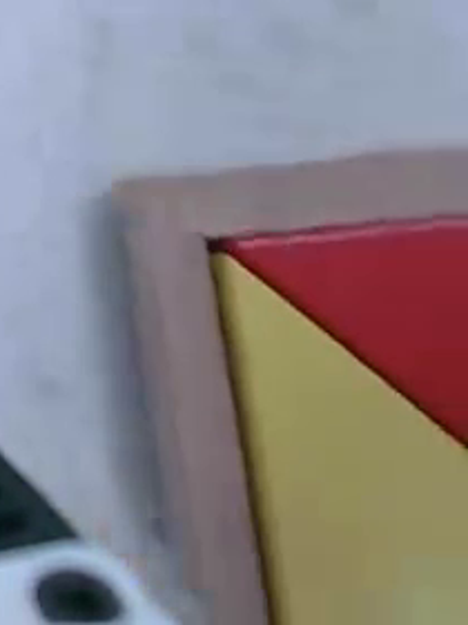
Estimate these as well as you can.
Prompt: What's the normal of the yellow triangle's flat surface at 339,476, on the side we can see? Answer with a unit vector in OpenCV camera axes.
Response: (0.47, 0.08, -0.88)

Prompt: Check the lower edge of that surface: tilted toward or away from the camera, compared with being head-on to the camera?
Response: Away.

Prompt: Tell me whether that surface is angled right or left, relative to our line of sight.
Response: Right.

